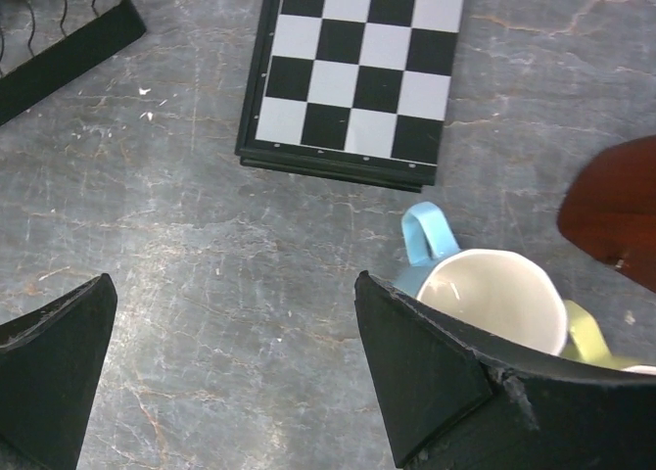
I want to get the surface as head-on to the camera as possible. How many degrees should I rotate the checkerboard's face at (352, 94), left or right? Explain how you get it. Normal (right, down, forward): (0.08, -0.07, -0.99)
Result: turn it left by 7 degrees
